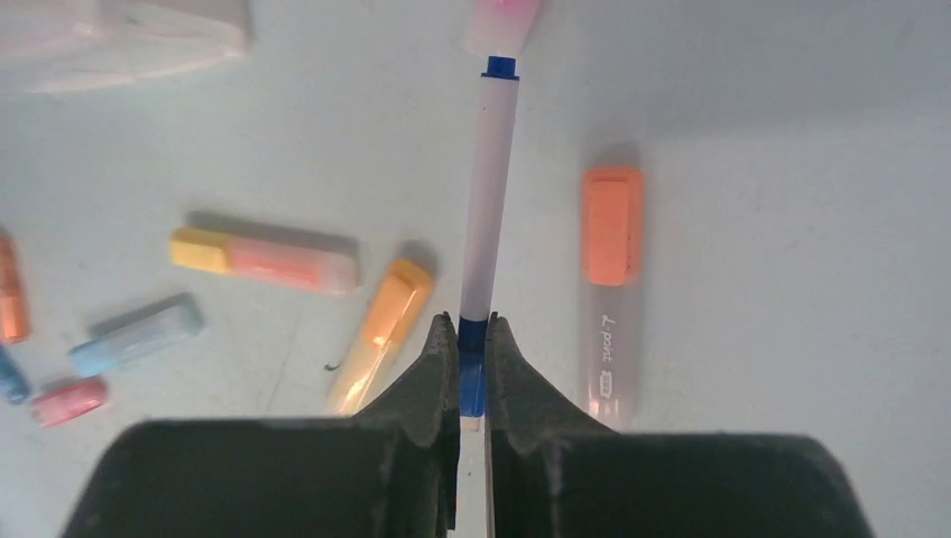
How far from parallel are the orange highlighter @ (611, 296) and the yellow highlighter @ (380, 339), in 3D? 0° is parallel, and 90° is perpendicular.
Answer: 31 degrees
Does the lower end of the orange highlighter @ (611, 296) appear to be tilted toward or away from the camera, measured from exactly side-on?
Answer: Away
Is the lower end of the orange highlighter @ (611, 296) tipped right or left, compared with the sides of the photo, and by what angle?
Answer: 2 degrees left
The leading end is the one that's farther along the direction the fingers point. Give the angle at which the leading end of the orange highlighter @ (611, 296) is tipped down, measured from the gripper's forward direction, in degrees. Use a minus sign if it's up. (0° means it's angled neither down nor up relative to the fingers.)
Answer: -60
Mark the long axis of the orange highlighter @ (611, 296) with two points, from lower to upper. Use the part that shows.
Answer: (607, 427) and (614, 167)
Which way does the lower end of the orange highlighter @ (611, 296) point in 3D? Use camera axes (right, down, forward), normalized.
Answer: (0.07, 0.93, 0.35)
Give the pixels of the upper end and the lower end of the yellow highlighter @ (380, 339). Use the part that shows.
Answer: (415, 265) and (343, 418)
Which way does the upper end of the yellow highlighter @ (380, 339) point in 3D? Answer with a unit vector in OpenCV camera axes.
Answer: (0.42, -0.76, -0.49)
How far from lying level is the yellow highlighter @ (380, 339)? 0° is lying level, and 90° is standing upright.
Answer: 5 degrees
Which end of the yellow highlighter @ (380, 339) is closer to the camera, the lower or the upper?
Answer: Upper
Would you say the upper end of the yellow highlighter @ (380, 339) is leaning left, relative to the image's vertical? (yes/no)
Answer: No
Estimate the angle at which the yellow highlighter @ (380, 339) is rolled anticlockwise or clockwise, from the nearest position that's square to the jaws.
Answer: 26 degrees clockwise
